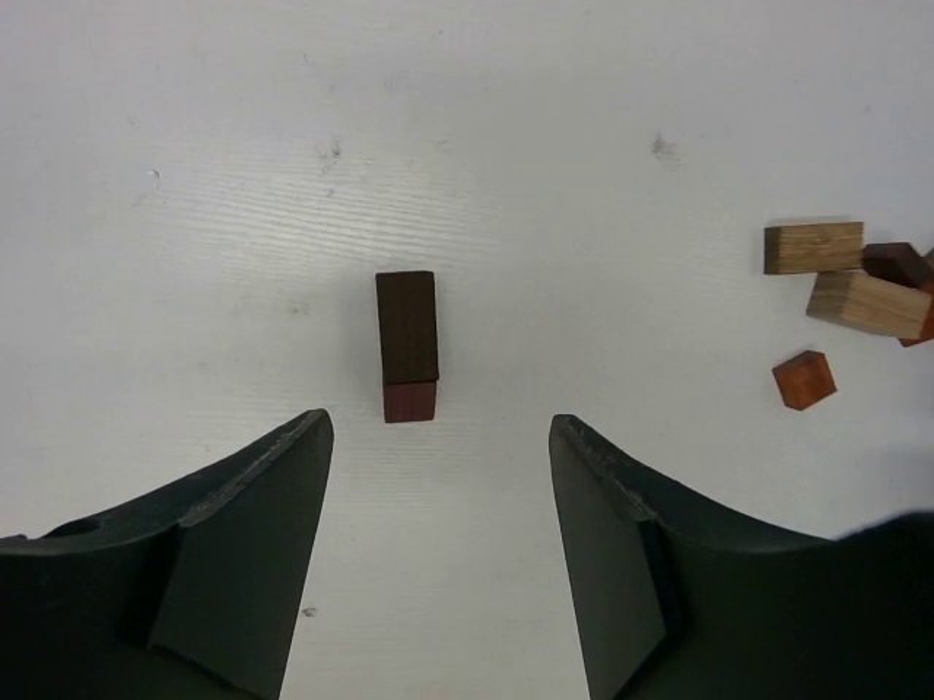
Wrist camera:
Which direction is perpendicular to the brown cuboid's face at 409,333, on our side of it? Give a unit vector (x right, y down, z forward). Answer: [0.17, 0.12, -0.98]
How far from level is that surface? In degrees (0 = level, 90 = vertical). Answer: 1 deg
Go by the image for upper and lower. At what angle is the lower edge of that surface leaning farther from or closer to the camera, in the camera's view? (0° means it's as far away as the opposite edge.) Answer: 5 deg farther
